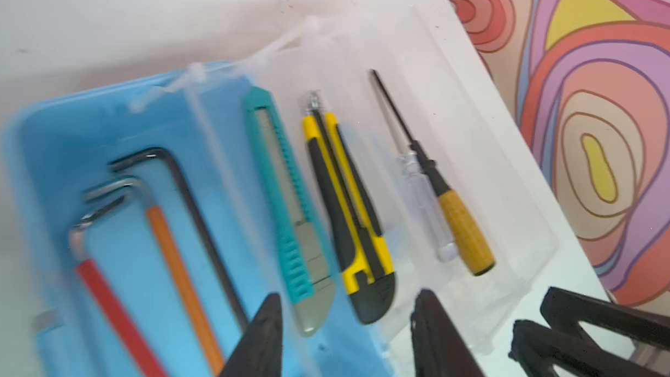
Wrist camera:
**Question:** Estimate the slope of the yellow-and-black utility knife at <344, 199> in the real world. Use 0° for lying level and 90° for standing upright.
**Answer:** 2 degrees

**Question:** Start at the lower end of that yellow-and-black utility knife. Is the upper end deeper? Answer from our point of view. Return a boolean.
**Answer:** true

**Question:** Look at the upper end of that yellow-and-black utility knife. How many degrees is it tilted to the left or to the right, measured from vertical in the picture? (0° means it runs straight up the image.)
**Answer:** left by 19 degrees

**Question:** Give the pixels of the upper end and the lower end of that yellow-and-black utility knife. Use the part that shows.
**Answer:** <308, 93> and <384, 318>

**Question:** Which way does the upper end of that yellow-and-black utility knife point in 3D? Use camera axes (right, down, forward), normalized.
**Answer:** (-0.34, -0.92, 0.20)

